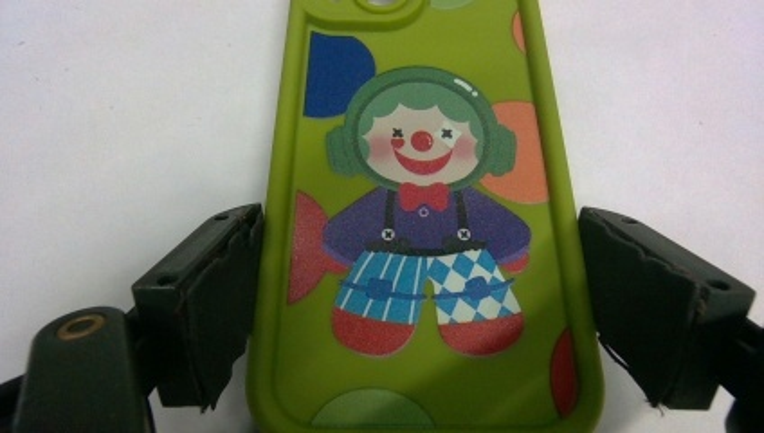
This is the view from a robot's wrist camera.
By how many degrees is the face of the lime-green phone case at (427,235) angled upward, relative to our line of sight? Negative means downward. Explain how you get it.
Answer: Normal (right, down, forward): [0.01, -0.33, -0.94]
Result: 17
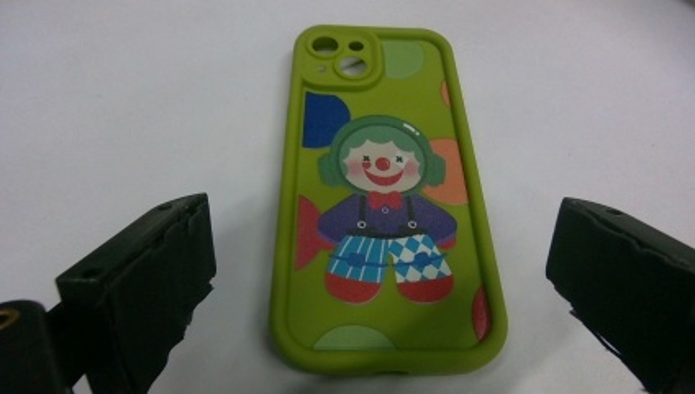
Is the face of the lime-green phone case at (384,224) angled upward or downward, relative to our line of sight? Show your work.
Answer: Normal (right, down, forward): [0.05, -0.45, -0.89]
Result: up
